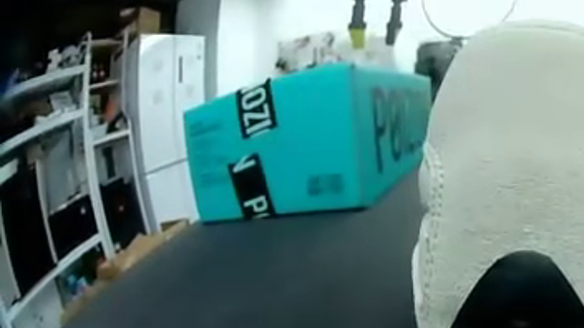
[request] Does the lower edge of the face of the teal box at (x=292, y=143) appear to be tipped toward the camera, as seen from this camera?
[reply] nope
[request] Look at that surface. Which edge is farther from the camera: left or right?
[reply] left
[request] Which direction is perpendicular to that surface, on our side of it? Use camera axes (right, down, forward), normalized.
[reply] [-0.52, 0.22, -0.83]
